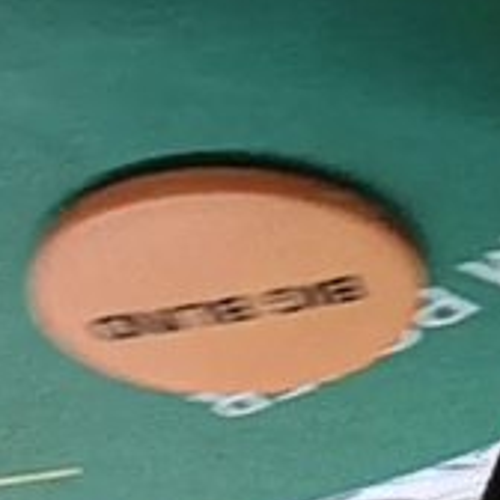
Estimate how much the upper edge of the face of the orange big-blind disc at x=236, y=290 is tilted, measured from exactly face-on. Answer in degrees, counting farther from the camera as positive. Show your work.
Normal (right, down, forward): x=0.03, y=0.82, z=-0.57
Result: -58

